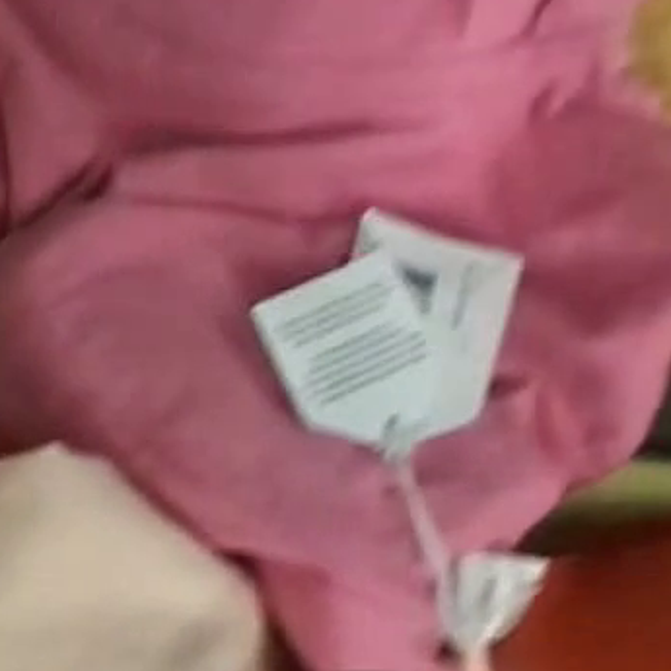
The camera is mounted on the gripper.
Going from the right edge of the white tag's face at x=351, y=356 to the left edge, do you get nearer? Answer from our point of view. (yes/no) Yes
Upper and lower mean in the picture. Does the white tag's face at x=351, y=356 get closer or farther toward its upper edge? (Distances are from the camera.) Farther
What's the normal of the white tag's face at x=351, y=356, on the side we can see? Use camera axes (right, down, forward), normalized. [0.49, -0.31, -0.82]
